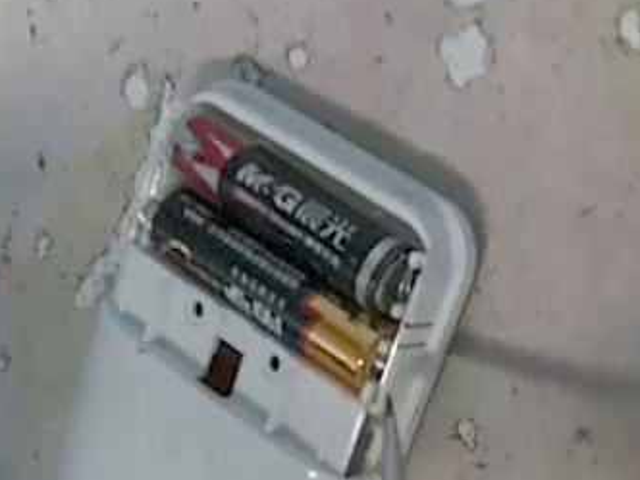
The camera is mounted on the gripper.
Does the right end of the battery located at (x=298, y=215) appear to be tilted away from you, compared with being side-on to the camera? No
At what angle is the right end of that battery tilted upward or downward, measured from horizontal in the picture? Down by 34°
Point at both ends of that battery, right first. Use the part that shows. (x=412, y=292) and (x=180, y=136)
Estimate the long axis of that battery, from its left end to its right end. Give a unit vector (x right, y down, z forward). [0.73, 0.46, -0.50]
